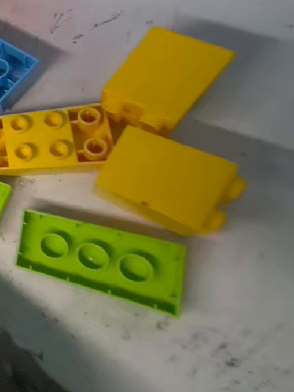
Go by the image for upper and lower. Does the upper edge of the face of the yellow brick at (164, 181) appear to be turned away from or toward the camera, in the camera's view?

away

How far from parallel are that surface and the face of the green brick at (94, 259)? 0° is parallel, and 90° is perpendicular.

1°

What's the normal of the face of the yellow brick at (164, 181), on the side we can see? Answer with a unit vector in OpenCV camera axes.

x=0.13, y=-0.17, z=-0.98

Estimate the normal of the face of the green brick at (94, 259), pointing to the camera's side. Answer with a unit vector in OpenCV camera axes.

x=0.14, y=-0.15, z=-0.98

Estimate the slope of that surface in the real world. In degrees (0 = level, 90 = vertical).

2°

